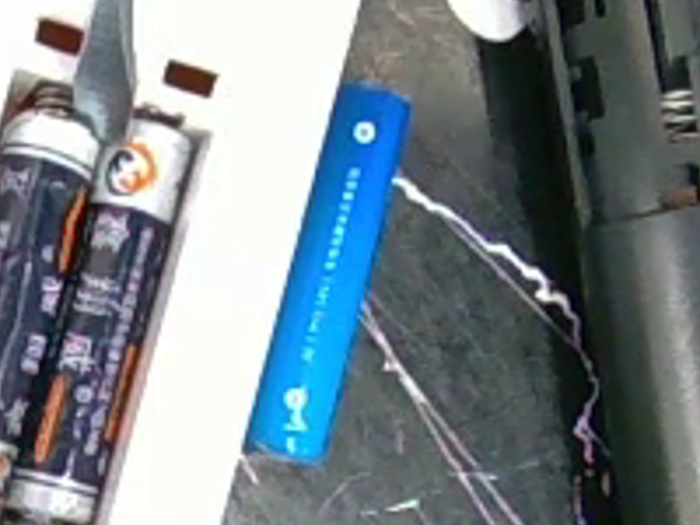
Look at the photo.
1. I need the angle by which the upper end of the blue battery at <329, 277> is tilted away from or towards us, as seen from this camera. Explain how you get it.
Ends: upper <379, 88>; lower <281, 457>
Axis, lower to upper (right, down, forward): (0.23, -0.95, 0.19)
Result: away by 10°
